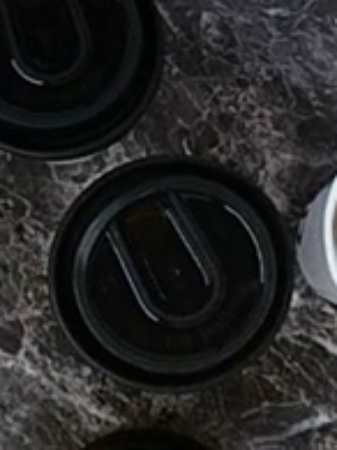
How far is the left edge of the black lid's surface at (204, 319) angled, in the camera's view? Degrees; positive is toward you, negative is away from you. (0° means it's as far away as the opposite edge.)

8

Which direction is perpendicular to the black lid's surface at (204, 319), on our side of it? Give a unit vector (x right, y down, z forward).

x=0.09, y=-0.06, z=-0.99

